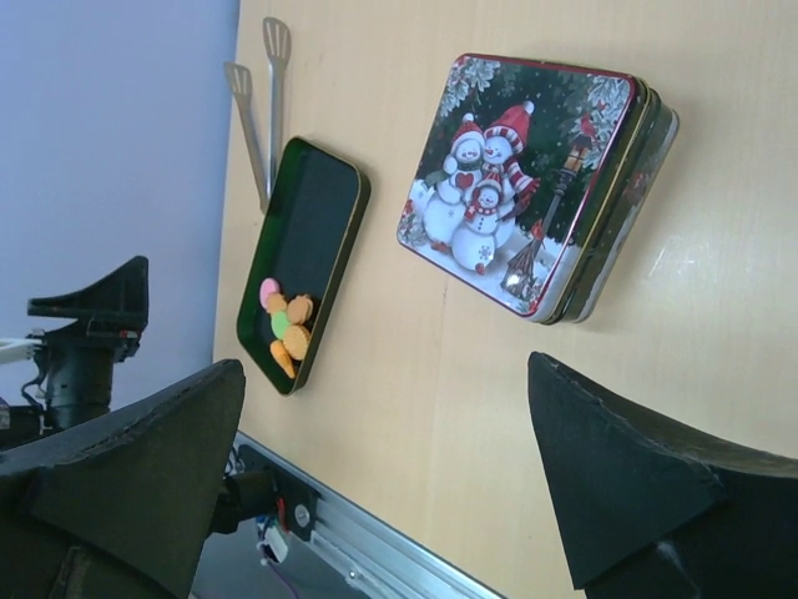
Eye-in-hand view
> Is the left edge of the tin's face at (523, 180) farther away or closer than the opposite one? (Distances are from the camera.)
farther away
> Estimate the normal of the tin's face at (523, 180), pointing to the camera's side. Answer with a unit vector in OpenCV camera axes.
(-0.73, -0.05, -0.68)
